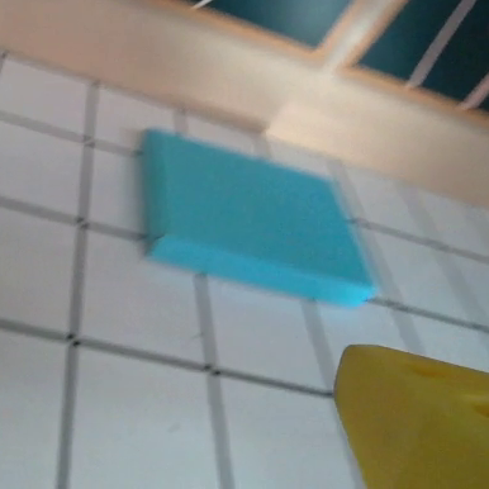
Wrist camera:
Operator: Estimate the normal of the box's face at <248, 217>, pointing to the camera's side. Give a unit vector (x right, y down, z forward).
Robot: [0.52, -0.58, -0.63]
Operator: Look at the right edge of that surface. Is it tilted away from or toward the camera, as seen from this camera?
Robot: away
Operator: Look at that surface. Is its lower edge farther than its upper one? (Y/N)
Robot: N
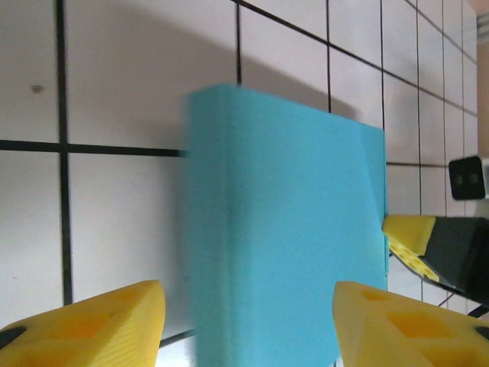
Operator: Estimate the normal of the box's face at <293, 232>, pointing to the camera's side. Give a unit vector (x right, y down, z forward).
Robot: [0.70, -0.03, -0.71]
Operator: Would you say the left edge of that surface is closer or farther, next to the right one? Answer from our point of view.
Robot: closer
